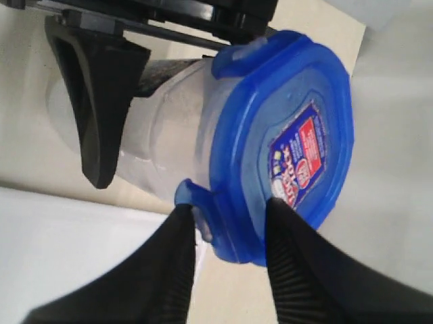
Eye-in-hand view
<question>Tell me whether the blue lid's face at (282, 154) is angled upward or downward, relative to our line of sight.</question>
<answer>down</answer>
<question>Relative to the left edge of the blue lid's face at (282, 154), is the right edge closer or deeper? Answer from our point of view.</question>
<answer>deeper</answer>
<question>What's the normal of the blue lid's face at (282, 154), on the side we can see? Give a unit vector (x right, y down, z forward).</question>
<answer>x=0.69, y=0.22, z=-0.69</answer>
